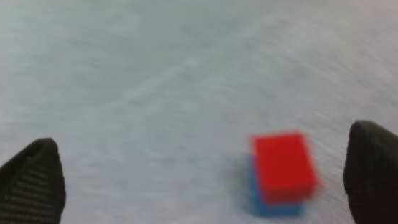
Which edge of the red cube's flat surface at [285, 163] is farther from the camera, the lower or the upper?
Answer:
The upper edge
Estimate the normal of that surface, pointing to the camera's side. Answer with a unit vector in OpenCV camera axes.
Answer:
x=-0.22, y=-0.46, z=-0.86
